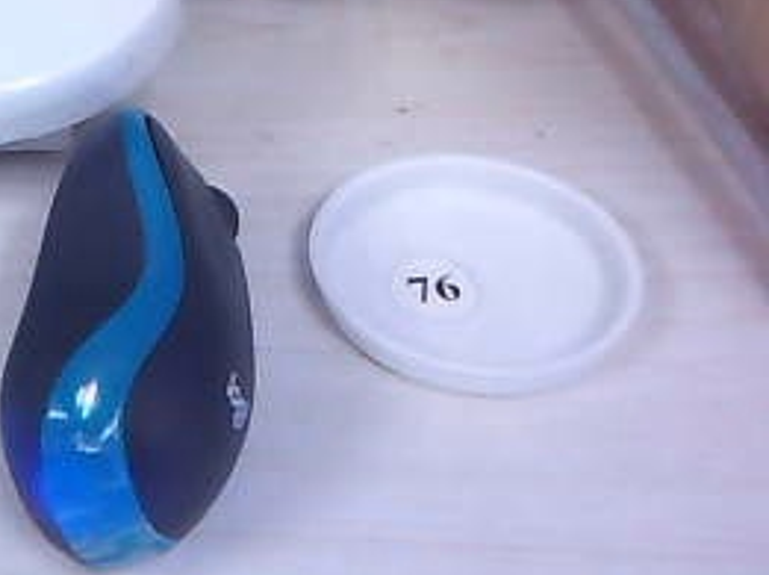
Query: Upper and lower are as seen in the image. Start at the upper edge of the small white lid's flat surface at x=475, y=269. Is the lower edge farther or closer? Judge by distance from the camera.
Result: Closer
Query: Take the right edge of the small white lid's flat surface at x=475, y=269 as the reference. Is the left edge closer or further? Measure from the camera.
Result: Closer
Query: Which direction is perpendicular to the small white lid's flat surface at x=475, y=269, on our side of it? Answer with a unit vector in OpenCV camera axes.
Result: [0.09, -0.65, -0.75]
